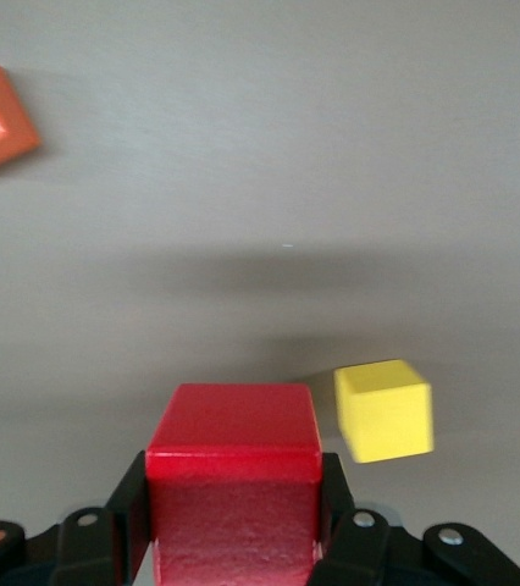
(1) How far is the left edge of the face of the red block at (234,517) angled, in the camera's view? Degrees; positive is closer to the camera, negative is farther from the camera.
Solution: -6
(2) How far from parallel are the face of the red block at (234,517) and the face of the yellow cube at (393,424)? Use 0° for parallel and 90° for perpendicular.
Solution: 4 deg
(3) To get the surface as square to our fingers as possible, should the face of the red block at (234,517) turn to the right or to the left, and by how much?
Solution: turn it 2 deg right
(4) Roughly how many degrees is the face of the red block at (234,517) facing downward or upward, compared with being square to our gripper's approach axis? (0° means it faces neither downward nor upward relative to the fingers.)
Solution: 6 deg down
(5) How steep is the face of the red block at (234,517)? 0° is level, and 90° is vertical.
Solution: 7 deg
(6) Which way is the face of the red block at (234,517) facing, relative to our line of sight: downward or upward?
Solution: down
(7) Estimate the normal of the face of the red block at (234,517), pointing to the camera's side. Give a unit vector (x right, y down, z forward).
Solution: [-0.05, 0.19, -0.98]
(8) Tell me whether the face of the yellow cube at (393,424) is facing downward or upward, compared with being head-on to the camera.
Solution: down
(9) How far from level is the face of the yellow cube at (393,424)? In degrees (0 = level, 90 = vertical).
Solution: 4 deg
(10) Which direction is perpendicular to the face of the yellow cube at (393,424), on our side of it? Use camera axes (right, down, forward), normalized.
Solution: [0.03, 0.18, -0.98]
